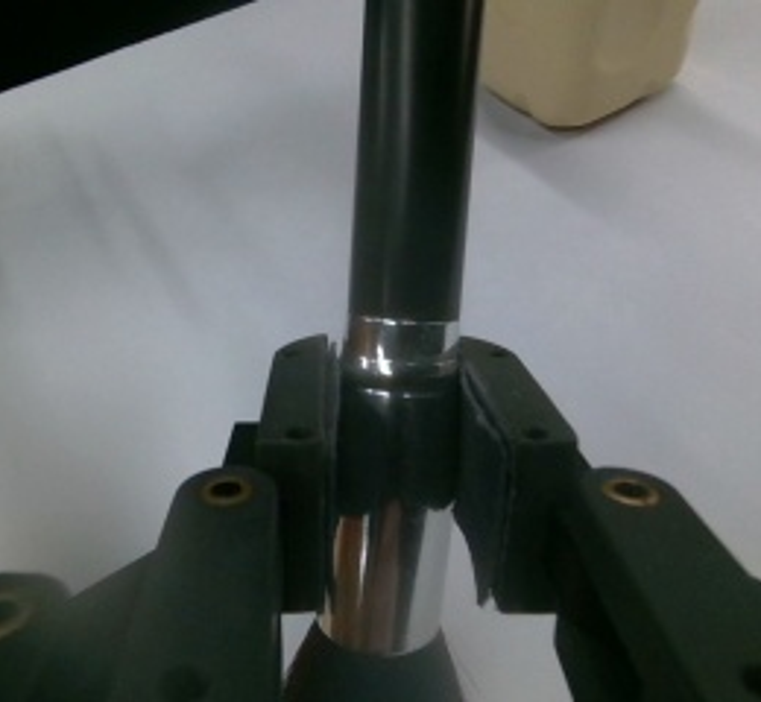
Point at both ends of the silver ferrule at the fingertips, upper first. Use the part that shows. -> (405, 319) and (380, 654)
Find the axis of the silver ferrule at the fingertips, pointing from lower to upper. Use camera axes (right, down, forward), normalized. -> (0.07, -0.98, -0.19)
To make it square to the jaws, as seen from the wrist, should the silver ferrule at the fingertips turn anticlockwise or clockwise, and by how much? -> turn it anticlockwise by 3°
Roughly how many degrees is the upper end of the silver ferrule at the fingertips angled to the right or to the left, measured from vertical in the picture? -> to the right by 4°
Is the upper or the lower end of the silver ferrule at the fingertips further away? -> the lower end
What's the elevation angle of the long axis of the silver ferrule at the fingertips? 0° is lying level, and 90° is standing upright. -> 48°
